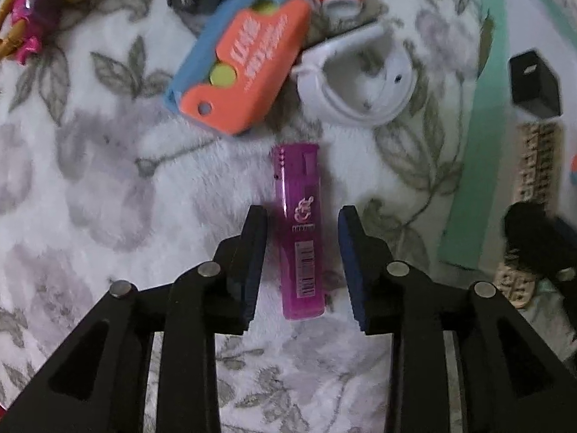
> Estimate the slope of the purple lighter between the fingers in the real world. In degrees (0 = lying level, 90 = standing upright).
1°
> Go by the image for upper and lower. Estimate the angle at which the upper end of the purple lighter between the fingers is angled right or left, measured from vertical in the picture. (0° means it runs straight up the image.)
3° left
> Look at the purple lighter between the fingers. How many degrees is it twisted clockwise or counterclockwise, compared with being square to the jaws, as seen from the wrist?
4° counterclockwise
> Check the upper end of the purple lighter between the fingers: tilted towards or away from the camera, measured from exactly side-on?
Towards the camera
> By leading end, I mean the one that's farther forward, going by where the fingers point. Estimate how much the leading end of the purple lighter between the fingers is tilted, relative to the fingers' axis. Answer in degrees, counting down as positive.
-69
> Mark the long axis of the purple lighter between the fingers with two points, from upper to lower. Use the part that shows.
(295, 143) and (305, 320)
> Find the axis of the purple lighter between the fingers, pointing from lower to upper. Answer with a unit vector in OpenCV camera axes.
x=-0.05, y=-0.98, z=-0.17
